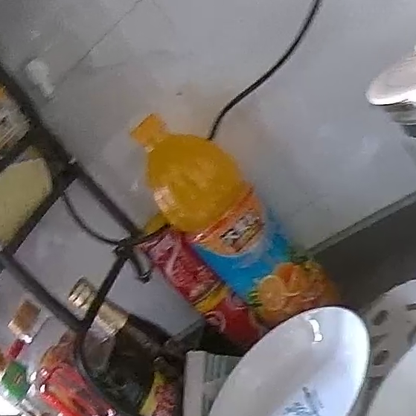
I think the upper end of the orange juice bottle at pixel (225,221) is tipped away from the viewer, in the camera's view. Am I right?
Nope
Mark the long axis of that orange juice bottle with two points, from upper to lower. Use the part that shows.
(141,120) and (314,322)
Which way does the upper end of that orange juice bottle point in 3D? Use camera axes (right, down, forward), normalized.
x=-0.66, y=-0.74, z=-0.12
